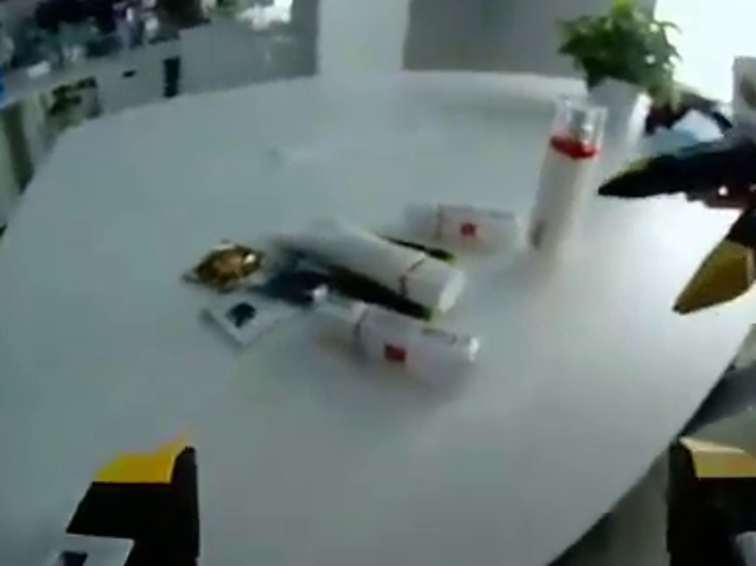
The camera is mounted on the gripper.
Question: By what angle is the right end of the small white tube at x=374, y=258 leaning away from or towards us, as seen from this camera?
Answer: 35° towards us

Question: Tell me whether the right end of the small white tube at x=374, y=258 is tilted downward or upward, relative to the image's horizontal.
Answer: Downward

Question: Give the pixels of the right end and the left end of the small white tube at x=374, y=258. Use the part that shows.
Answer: x=461, y=293 and x=286, y=224

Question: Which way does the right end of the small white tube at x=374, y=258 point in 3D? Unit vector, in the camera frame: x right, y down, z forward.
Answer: x=0.79, y=0.34, z=-0.51

